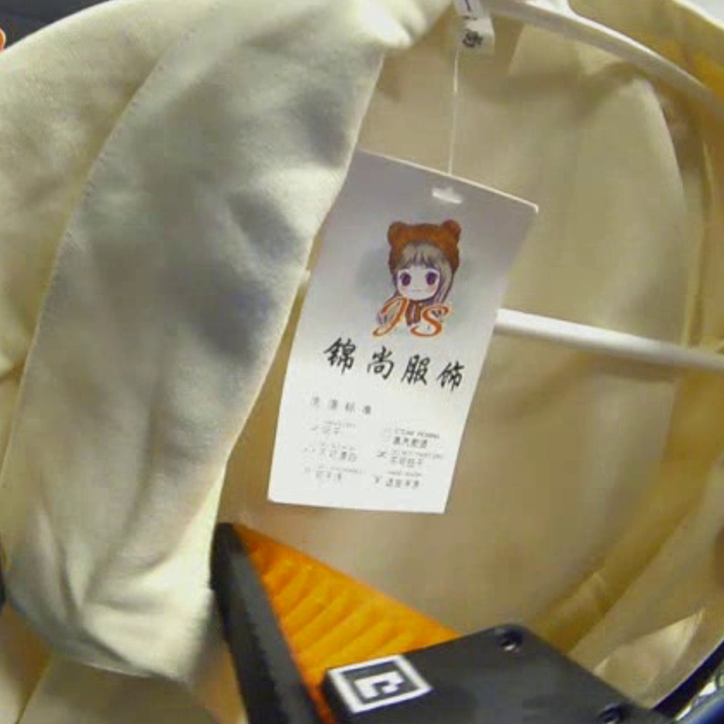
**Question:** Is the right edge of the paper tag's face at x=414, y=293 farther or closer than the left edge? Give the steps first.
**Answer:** Normal (right, down, forward): [0.37, 0.29, -0.88]
Result: farther

